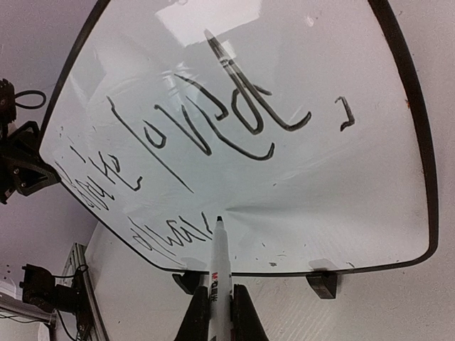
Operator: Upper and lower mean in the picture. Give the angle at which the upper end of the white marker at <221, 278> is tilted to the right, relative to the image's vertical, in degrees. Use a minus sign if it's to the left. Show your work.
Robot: Ends: upper <220, 216>; lower <221, 340>
Result: 0
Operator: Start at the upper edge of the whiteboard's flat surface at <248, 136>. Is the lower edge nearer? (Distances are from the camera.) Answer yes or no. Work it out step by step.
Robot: Normal (right, down, forward): (-0.34, 0.67, -0.66)
Result: no
